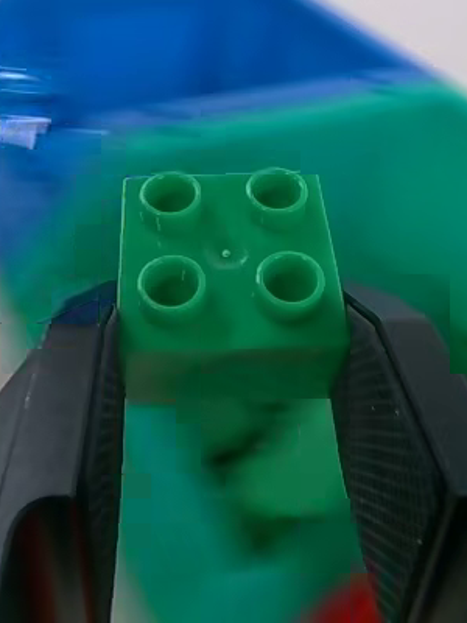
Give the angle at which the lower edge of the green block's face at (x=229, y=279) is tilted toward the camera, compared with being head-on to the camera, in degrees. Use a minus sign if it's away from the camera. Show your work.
Normal (right, down, forward): [0.01, -0.48, -0.87]
Result: 32

